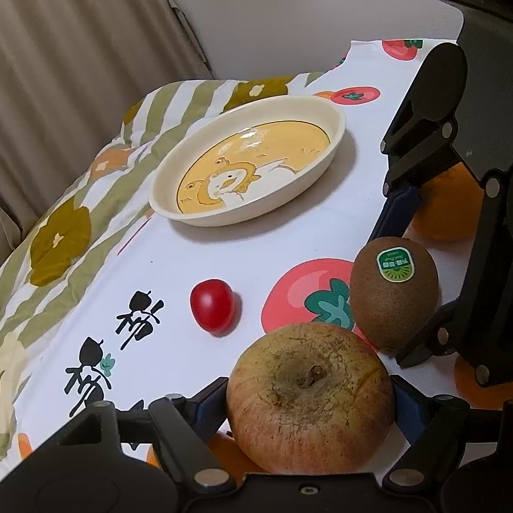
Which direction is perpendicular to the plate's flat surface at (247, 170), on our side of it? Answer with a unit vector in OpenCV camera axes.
[-0.36, -0.59, -0.72]
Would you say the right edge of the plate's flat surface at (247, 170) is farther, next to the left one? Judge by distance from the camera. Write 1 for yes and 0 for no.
0
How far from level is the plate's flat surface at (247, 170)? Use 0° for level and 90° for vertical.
3 degrees
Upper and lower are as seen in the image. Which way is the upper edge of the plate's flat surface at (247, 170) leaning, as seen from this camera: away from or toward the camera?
away from the camera
